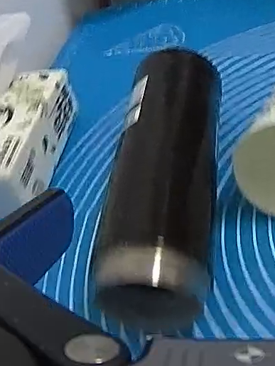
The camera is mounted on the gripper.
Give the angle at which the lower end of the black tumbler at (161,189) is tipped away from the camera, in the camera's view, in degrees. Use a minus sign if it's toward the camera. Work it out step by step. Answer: Ends: lower (140,327); upper (185,50)
Axis, upper to lower (right, down, forward): (-0.16, 0.74, -0.65)
Result: -44
